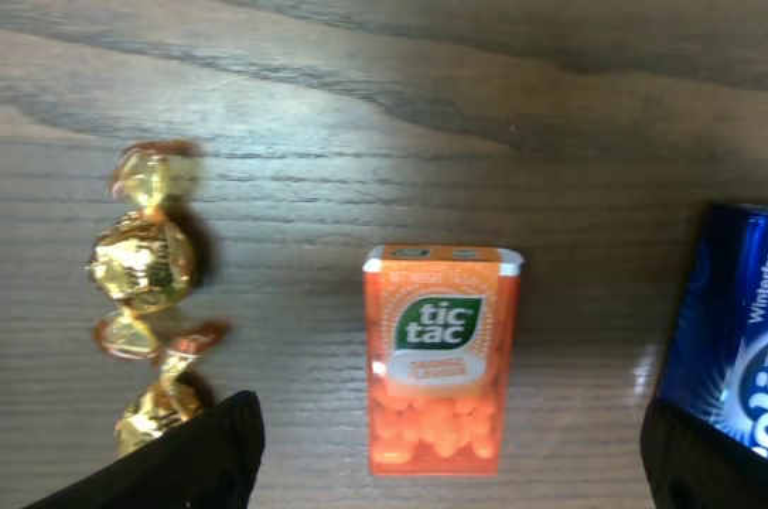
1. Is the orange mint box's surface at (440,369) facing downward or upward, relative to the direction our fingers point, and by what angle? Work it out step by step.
Normal (right, down, forward): [-0.04, 0.27, -0.96]
Fingers: [0.18, -0.45, 0.88]
Result: Up by 11°.
